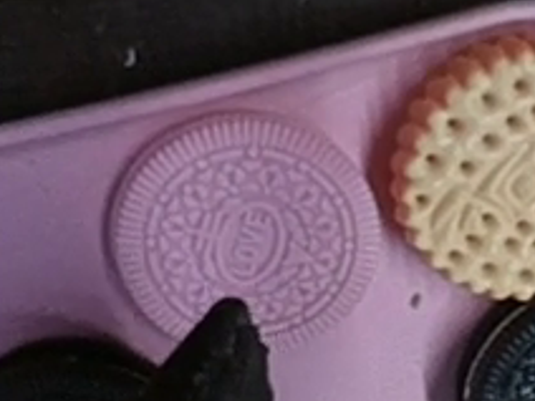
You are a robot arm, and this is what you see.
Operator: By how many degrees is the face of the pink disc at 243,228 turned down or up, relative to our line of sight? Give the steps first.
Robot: Normal (right, down, forward): x=0.09, y=0.39, z=-0.91
Result: Down by 25 degrees
